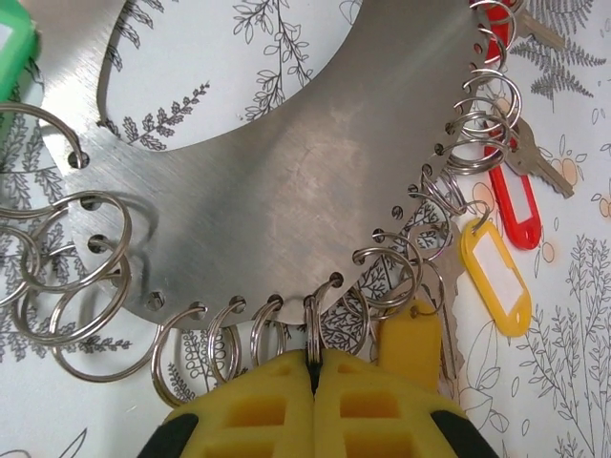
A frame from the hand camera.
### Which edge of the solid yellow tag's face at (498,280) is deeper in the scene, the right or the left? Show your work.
Normal (right, down, forward): [0.44, -0.10, -0.89]
Result: right

